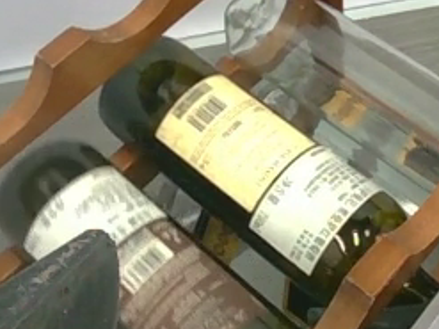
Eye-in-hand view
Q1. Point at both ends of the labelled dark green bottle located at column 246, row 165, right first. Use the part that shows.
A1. column 370, row 265 and column 121, row 64

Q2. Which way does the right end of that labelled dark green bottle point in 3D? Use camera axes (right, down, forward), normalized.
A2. (0.70, 0.58, -0.41)

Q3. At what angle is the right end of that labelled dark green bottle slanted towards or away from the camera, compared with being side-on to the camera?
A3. Towards by 24°.

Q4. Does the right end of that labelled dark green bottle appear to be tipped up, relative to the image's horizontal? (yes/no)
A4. No.

